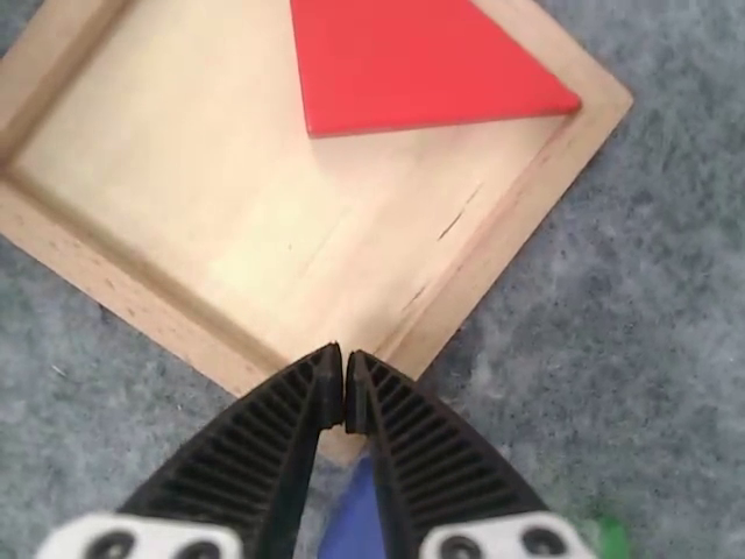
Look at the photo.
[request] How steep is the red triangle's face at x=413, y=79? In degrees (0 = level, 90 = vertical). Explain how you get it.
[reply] Normal (right, down, forward): (0.07, 0.10, -0.99)
Up: (0.09, 0.12, -0.99)
Result: 1 degree
